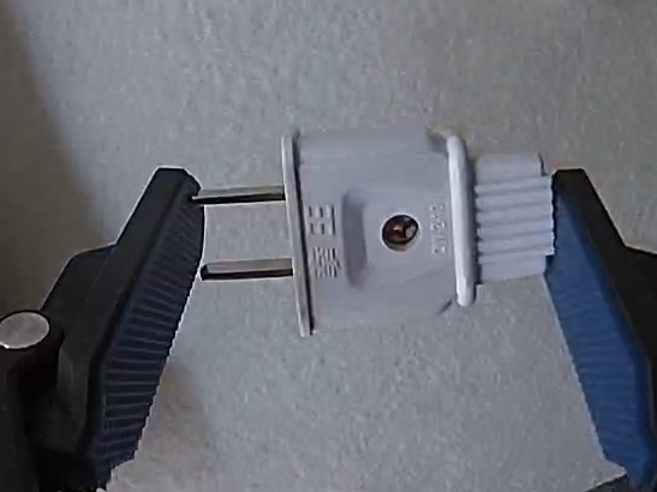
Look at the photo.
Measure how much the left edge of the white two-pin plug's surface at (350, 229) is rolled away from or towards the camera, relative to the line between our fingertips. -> Towards by 7 degrees
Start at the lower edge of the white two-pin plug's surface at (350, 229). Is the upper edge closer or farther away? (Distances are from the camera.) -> Closer
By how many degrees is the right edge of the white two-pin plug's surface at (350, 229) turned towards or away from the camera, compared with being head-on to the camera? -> Away by 7 degrees
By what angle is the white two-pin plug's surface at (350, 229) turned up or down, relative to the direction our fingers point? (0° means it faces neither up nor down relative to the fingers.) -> Up by 16 degrees
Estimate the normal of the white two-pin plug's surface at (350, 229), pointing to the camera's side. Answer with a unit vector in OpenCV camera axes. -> [0.08, 0.32, -0.95]
